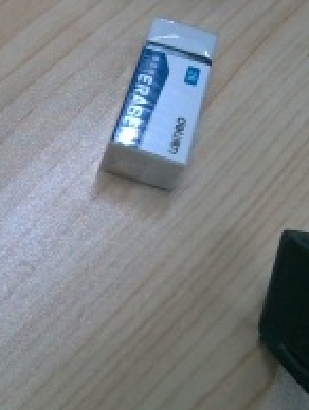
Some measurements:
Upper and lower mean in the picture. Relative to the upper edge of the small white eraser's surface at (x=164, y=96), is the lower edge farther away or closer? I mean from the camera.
Closer
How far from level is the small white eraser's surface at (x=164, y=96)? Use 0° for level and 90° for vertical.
1 deg
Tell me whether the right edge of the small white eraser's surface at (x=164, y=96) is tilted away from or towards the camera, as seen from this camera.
Away
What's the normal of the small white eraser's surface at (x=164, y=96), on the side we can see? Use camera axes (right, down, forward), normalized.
(0.29, -0.48, -0.83)
